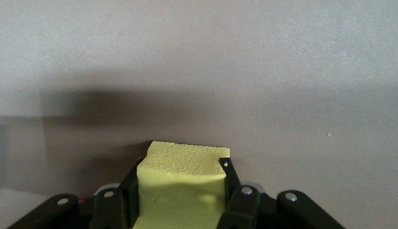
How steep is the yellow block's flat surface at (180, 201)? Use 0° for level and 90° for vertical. 1°.
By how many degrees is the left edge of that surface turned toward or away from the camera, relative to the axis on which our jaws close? Away by 6°.
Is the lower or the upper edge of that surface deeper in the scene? Lower.
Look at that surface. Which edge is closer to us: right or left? Right.
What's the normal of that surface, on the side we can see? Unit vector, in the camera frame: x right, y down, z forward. [-0.10, 0.19, -0.98]
